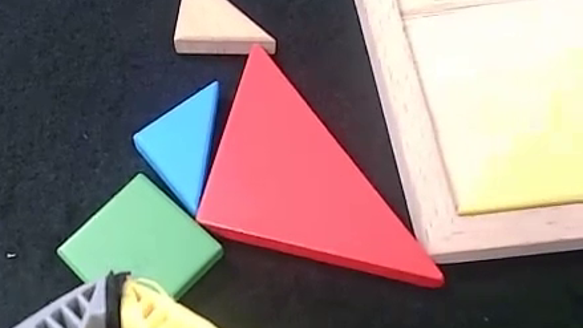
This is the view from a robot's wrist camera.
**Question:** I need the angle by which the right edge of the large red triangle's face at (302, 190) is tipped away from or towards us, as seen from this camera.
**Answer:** away by 2°

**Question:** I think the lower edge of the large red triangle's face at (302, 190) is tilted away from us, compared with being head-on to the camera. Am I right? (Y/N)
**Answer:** N

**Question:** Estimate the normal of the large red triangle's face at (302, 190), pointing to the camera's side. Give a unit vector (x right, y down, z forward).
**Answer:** (0.01, -0.47, -0.88)

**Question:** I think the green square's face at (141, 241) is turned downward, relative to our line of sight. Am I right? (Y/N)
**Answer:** N

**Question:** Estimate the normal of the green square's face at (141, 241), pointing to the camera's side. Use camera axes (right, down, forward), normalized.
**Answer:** (0.04, -0.42, -0.91)

